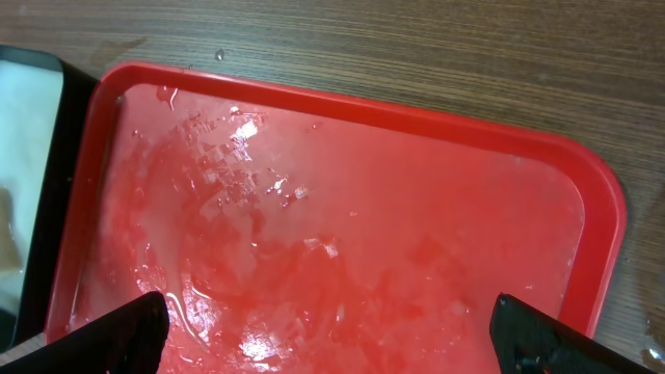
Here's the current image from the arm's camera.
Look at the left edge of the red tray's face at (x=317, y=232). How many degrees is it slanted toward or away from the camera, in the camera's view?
19 deg away

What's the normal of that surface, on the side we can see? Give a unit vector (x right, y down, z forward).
x=-0.28, y=-0.02, z=-0.96

